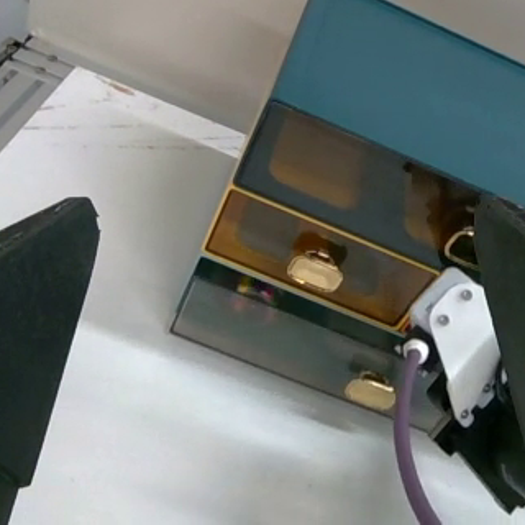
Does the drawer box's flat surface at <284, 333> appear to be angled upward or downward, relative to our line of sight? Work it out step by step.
Normal (right, down, forward): [-0.20, 0.71, -0.67]
Result: downward

